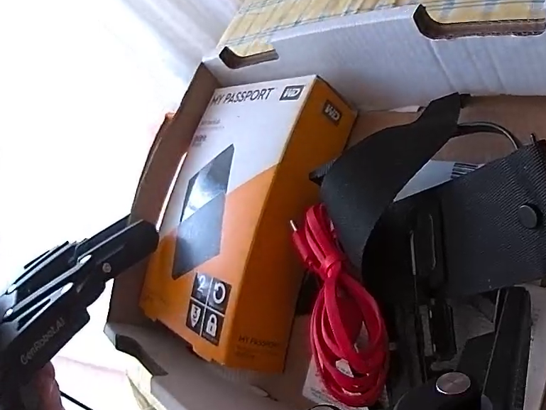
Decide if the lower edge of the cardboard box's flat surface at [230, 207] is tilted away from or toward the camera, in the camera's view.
toward the camera
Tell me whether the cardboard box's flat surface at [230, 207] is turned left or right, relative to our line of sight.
left
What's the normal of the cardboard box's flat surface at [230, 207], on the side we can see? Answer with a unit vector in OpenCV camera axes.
[-0.69, -0.39, -0.61]
